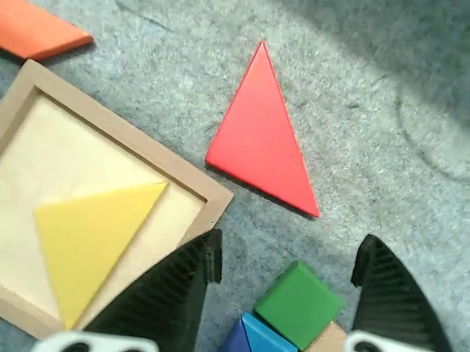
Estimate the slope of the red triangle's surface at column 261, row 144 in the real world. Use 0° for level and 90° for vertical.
1°
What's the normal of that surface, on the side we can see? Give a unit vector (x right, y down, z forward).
(0.03, 0.10, -0.99)
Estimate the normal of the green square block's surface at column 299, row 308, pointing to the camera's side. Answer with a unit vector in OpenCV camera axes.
(-0.01, 0.03, -1.00)
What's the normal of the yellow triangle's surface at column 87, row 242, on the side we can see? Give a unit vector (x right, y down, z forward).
(0.05, 0.06, -1.00)
